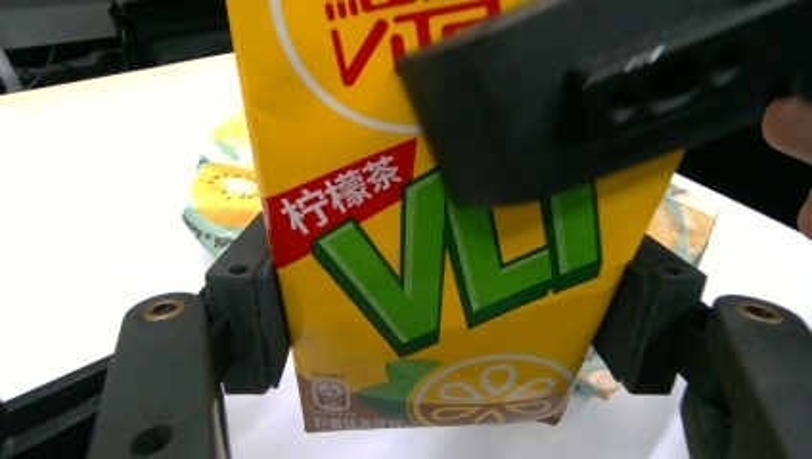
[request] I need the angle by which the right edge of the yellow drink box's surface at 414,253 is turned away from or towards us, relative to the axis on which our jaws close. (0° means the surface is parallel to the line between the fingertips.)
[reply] 2° away
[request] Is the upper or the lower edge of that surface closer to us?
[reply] upper
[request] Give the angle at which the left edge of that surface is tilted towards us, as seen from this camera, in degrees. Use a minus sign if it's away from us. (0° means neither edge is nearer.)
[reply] 4
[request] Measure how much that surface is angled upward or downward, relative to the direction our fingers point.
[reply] 14° down
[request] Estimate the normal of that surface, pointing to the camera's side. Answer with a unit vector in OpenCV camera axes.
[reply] [0.04, 0.52, -0.85]
